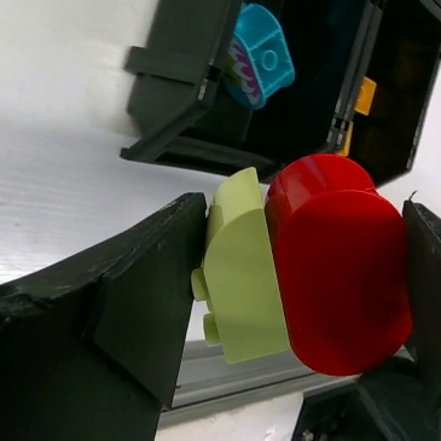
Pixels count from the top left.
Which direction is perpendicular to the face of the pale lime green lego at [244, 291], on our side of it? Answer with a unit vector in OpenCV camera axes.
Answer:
(-0.06, 0.33, -0.94)
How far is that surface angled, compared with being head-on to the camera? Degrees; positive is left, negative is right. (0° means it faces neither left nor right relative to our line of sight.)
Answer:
0
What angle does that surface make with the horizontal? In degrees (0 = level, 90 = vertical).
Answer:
43 degrees
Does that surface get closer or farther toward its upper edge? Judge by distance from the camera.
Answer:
closer
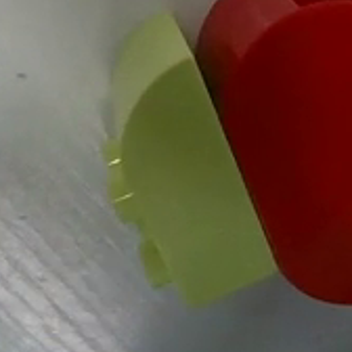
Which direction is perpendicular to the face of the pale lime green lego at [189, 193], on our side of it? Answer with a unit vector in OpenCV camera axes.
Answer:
(0.07, 0.45, -0.89)
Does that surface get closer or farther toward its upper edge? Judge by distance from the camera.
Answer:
closer
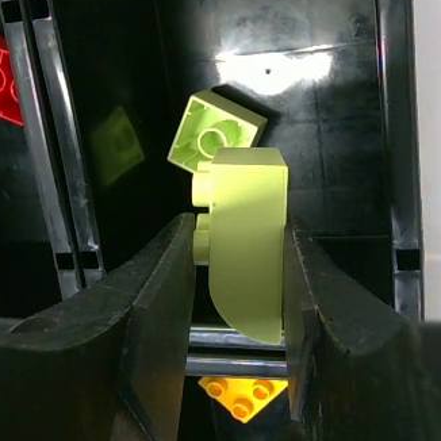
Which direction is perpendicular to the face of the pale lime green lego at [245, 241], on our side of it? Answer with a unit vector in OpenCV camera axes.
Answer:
(-0.05, 0.29, -0.96)
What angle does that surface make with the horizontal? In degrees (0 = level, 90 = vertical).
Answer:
14 degrees
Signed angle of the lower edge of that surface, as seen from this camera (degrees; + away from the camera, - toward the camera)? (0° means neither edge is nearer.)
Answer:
19
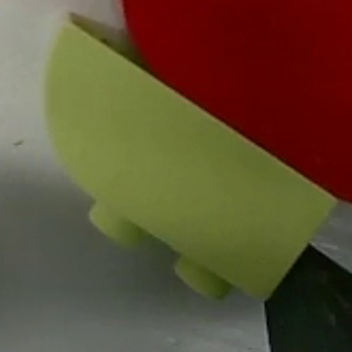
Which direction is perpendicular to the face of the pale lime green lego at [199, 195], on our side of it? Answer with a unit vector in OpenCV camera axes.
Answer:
(-0.11, 0.22, -0.97)
